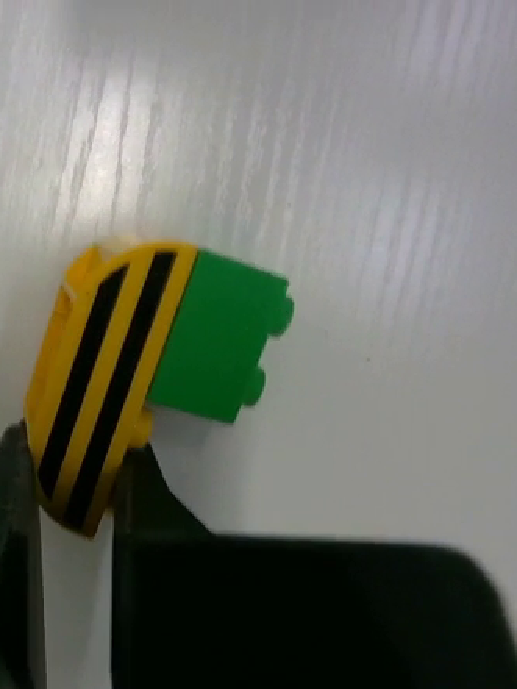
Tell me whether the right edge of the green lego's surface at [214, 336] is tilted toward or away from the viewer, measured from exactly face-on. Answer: away
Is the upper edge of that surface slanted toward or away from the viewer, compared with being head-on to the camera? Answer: toward
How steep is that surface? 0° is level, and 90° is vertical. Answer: 7 degrees
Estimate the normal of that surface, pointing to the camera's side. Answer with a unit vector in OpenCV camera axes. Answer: (0.34, 0.18, -0.92)
